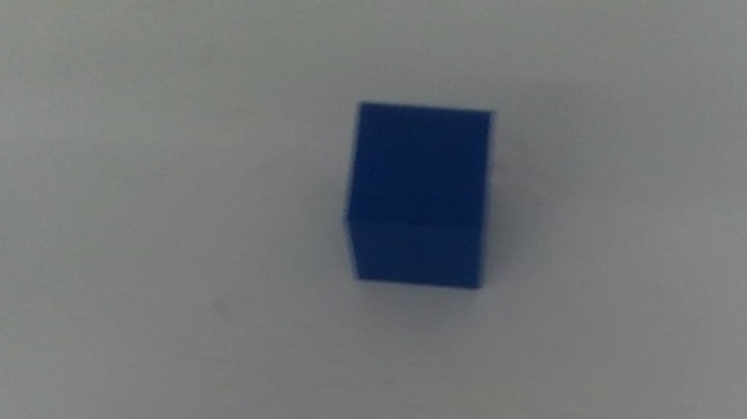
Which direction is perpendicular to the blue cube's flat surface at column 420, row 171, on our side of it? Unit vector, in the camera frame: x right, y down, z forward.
x=-0.02, y=-0.52, z=-0.85
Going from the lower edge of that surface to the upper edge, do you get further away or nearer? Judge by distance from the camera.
Further away
